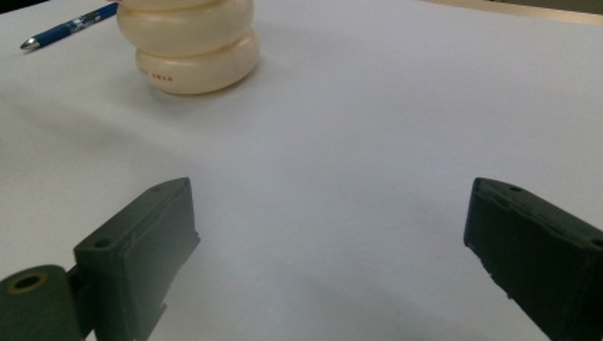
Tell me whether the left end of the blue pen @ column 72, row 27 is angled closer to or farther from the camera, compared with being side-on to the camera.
closer

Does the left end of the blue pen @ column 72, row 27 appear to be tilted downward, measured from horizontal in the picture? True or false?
true

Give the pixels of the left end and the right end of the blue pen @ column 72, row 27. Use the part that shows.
column 20, row 48 and column 118, row 7

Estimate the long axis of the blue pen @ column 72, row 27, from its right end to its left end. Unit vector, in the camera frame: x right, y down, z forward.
x=-0.38, y=0.67, z=-0.64

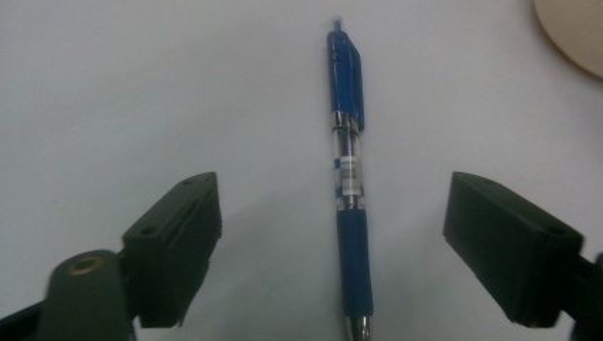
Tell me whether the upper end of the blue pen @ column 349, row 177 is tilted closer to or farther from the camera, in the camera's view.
farther

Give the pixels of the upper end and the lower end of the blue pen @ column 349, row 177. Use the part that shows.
column 341, row 18 and column 357, row 340

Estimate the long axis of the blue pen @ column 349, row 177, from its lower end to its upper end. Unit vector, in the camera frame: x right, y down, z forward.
x=0.00, y=-0.95, z=0.32

